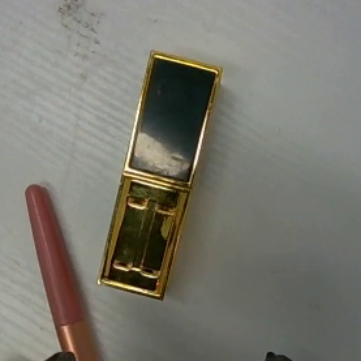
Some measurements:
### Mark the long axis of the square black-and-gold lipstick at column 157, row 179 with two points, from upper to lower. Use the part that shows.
column 189, row 58 and column 127, row 290

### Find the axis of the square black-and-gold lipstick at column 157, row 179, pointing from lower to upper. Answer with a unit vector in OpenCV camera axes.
[0.27, -0.96, -0.01]

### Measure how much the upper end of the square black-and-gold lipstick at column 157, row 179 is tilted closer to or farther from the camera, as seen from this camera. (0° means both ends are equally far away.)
1 degree closer

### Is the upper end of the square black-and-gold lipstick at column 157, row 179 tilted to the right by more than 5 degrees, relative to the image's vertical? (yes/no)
Yes

